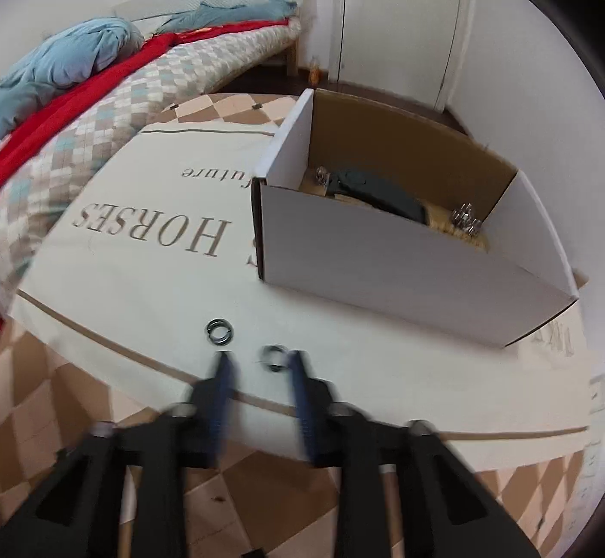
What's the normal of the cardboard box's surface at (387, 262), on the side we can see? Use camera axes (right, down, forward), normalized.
(-0.23, 0.82, -0.53)
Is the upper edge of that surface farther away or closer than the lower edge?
closer
